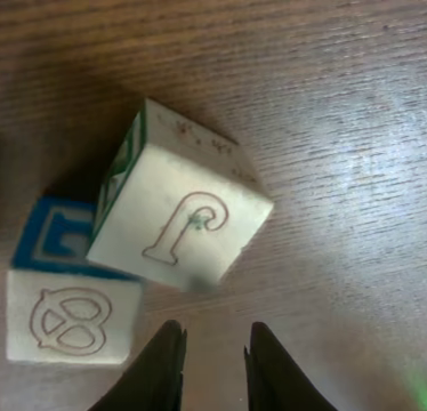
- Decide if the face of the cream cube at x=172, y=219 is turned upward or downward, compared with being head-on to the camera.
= down
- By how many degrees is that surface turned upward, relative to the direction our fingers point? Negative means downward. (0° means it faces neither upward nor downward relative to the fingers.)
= -1
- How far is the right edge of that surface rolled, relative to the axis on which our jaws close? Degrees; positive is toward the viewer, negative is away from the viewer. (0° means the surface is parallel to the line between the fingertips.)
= -9
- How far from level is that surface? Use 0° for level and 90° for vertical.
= 6 degrees
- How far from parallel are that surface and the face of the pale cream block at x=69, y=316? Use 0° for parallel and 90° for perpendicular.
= 2 degrees
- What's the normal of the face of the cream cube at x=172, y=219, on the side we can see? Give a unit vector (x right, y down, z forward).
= [0.15, 0.43, -0.89]
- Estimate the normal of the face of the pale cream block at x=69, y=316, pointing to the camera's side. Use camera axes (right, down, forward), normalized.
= [0.13, 0.41, -0.90]
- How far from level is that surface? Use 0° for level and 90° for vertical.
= 7 degrees
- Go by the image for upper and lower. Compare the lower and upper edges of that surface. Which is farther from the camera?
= lower
